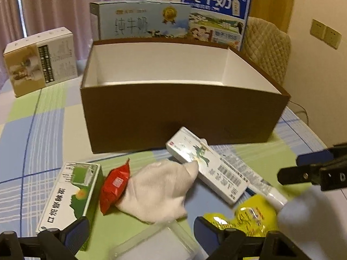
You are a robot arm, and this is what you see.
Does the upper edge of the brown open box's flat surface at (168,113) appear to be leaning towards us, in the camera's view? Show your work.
Normal (right, down, forward): [0.23, 0.65, -0.72]
Result: Yes.
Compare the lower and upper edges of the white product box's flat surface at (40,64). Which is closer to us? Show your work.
Normal (right, down, forward): [0.57, 0.60, -0.56]
Result: Upper.
